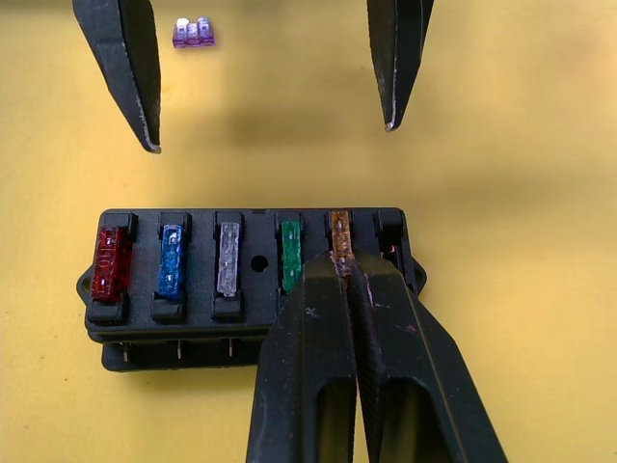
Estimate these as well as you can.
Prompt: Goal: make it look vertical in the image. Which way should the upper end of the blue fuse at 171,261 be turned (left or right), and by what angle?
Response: Turn it 4° left

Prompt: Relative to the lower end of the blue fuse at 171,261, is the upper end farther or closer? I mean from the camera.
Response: Farther

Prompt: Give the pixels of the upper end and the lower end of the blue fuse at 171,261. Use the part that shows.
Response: 174,224 and 169,299

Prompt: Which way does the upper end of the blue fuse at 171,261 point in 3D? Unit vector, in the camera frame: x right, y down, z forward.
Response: (-0.10, -0.89, 0.45)

